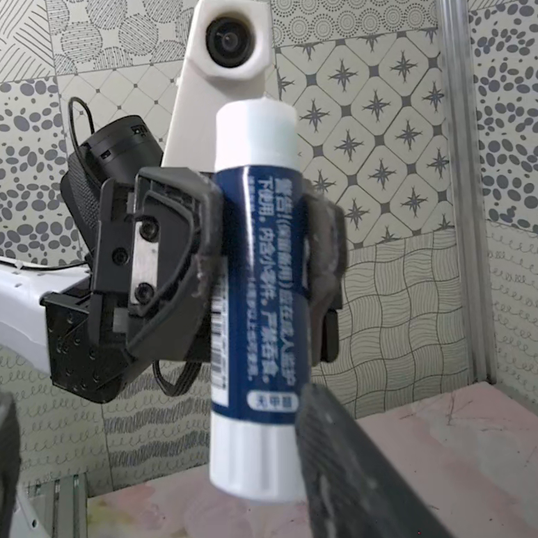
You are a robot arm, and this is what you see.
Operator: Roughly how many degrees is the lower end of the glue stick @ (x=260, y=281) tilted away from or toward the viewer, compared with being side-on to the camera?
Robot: 4° toward
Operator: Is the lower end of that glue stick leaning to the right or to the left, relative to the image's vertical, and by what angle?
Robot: 1° left
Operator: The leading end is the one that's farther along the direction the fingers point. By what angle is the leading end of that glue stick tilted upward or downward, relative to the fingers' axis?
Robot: 46° up
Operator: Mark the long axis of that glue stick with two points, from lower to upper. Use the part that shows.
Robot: (x=255, y=501) and (x=264, y=97)
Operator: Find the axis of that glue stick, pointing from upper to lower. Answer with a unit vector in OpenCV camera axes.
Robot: [-0.05, 0.99, -0.09]
